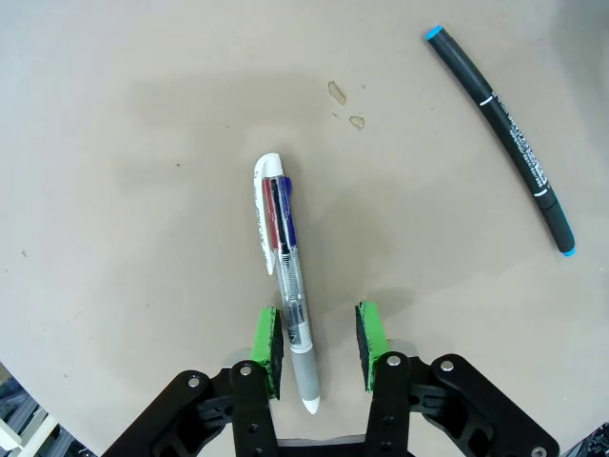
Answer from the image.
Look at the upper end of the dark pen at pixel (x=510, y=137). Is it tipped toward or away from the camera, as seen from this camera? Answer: toward
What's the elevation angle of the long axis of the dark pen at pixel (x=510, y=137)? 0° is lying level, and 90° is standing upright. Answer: 1 degree
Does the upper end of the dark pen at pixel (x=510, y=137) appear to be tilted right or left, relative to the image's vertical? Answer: left
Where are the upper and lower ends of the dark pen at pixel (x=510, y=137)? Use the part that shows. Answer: (x=432, y=29) and (x=569, y=256)
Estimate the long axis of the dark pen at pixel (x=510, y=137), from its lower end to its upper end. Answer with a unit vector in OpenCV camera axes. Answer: [-0.68, -0.69, -0.24]
